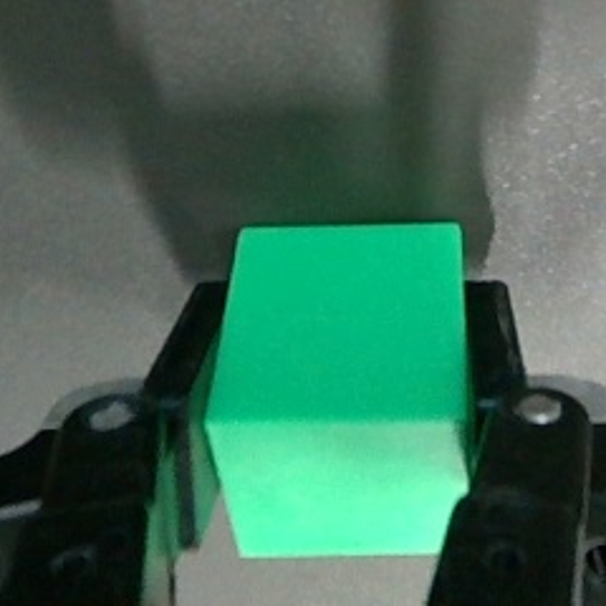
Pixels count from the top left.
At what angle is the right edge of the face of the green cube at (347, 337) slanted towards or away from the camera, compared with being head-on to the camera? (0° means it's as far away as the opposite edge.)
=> 4° towards the camera
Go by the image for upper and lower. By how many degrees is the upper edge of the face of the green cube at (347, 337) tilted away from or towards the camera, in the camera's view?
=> 35° away from the camera
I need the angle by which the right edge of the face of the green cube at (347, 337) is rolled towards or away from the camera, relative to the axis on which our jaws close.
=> 0°
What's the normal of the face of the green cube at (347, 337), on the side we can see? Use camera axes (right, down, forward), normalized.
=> (-0.09, -0.60, -0.80)
